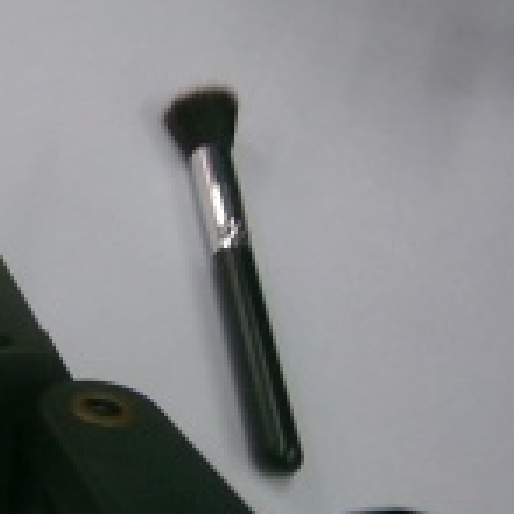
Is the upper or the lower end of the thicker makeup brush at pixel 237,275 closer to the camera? Lower
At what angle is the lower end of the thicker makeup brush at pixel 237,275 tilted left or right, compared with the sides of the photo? 13° right
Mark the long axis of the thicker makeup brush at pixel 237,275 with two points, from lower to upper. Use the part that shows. 282,470 and 193,91
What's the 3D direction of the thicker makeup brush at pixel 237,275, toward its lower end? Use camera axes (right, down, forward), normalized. (0.18, 0.79, -0.59)
